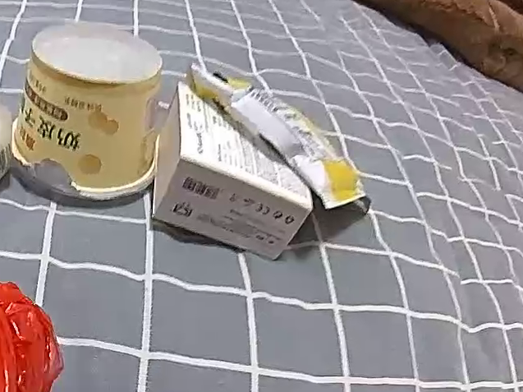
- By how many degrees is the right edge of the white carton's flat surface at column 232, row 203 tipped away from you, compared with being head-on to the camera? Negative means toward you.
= 3
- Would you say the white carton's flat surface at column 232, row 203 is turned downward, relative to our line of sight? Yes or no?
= Yes
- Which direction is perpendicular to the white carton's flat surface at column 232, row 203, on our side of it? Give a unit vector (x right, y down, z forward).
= (0.09, 0.61, -0.79)
